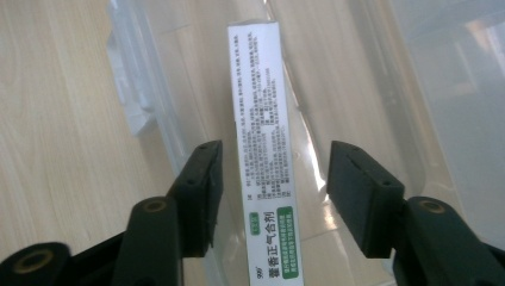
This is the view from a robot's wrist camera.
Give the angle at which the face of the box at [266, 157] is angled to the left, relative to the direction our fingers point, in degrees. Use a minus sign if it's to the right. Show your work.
Normal (right, down, forward): (0.01, -0.03, -1.00)
Fingers: (-0.01, -0.31, 0.95)
Result: 0
